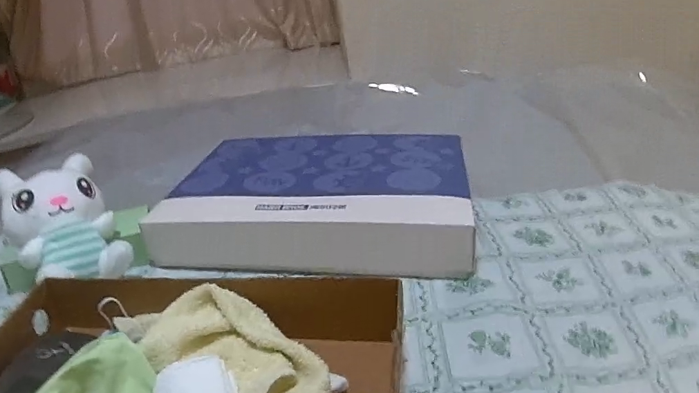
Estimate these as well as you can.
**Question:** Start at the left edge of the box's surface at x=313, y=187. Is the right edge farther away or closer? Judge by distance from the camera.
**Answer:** closer

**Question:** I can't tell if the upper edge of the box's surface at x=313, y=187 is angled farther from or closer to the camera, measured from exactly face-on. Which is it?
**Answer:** farther

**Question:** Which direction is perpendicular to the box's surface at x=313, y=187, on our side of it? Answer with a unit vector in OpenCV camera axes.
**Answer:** [-0.08, -0.91, -0.41]

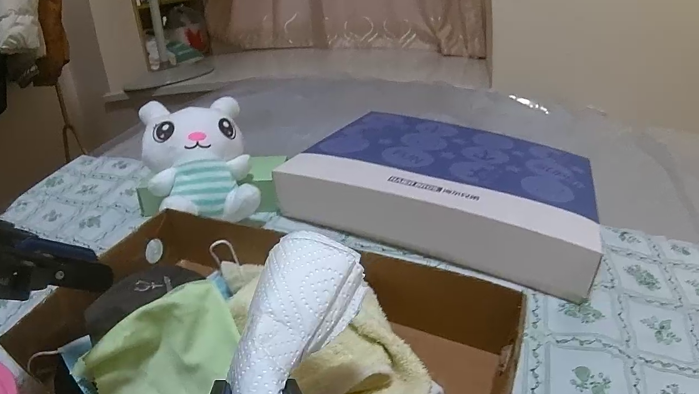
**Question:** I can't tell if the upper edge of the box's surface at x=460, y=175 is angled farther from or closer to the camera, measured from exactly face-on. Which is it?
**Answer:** farther

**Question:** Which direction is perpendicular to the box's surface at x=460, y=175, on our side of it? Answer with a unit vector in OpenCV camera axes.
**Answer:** [-0.03, -0.89, -0.45]

